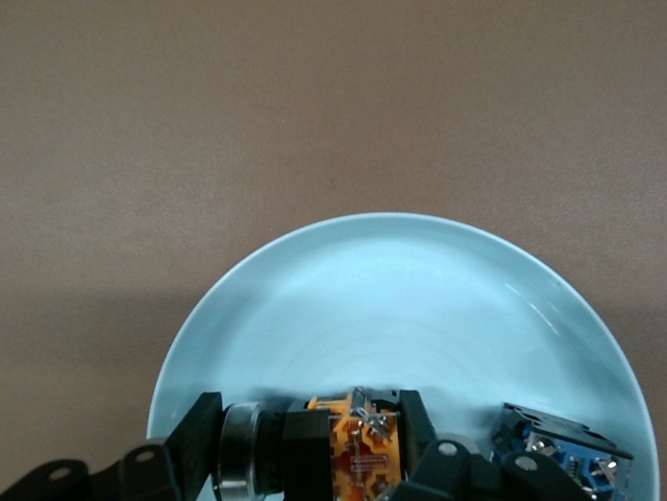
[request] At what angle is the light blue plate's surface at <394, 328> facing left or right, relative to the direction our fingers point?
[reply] left by 6 degrees
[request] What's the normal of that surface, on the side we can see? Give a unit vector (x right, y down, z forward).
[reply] x=-0.11, y=-0.02, z=-0.99
